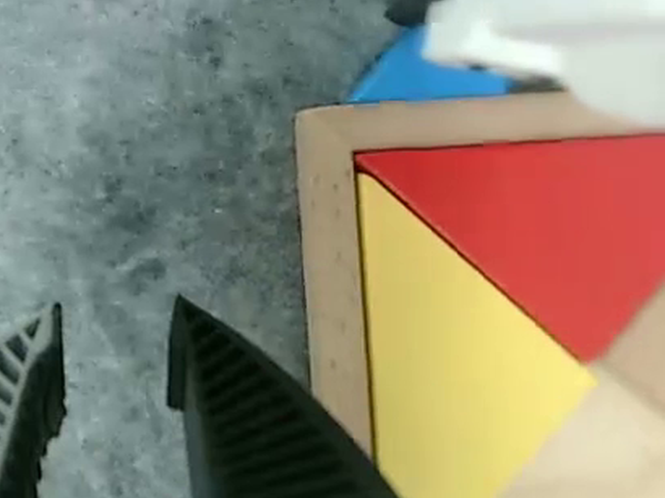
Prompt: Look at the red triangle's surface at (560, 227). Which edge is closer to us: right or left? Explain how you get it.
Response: Normal (right, down, forward): [0.29, 0.00, -0.96]
Result: Left.

